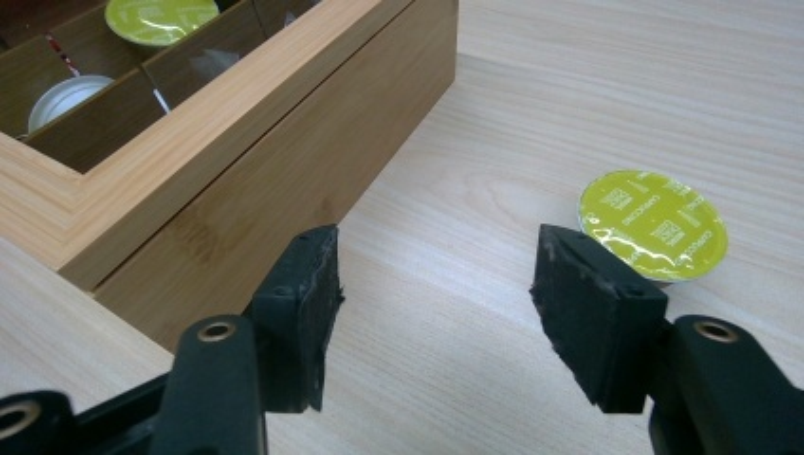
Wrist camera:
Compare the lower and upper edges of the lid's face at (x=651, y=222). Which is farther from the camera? Upper.
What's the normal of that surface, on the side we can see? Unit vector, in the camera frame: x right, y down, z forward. x=-0.06, y=-0.63, z=-0.78
